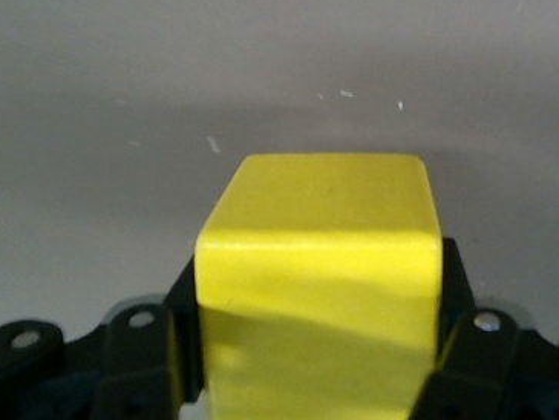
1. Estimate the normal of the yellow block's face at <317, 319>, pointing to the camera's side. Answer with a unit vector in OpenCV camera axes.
x=-0.13, y=0.42, z=-0.90
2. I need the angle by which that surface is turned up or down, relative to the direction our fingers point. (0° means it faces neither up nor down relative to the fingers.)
Down by 4 degrees
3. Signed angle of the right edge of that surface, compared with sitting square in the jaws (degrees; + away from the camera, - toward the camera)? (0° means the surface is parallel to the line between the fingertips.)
0
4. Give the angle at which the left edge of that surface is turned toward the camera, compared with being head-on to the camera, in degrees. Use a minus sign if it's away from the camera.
-5
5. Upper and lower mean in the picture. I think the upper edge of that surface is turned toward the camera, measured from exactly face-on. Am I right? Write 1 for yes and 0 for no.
1
